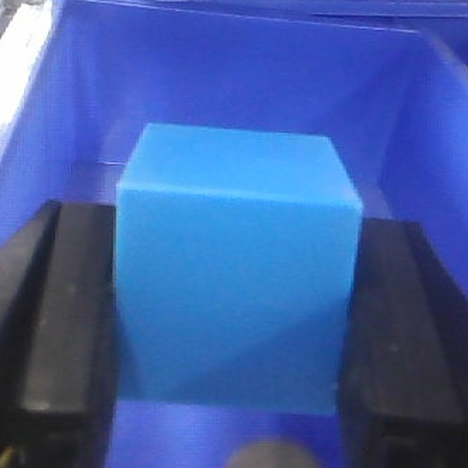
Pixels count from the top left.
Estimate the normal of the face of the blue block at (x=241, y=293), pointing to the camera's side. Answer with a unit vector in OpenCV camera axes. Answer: [-0.01, 0.51, -0.86]
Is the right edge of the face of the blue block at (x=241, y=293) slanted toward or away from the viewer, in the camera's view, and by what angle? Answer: 0 deg
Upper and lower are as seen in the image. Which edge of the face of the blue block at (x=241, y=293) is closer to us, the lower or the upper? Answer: Upper
